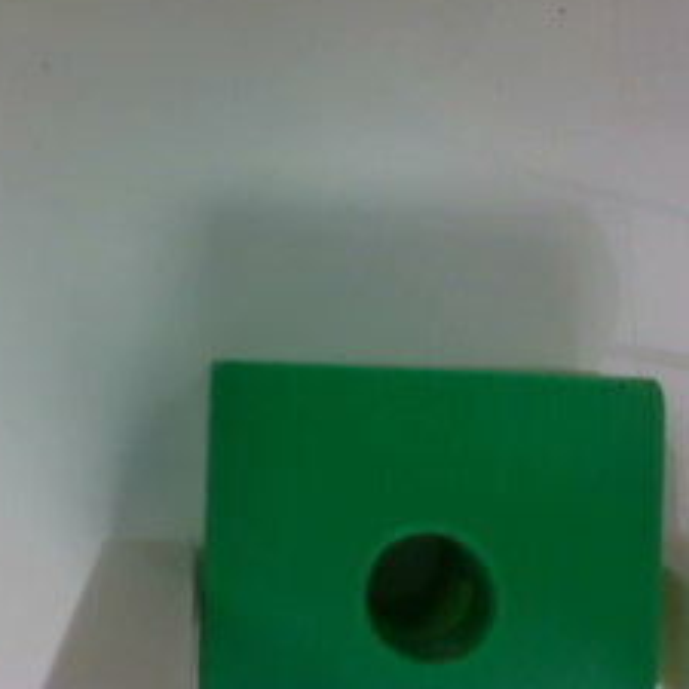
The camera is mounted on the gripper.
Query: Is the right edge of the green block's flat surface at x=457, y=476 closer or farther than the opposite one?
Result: farther
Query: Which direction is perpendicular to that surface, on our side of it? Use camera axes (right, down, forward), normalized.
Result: (0.11, 0.00, -0.99)
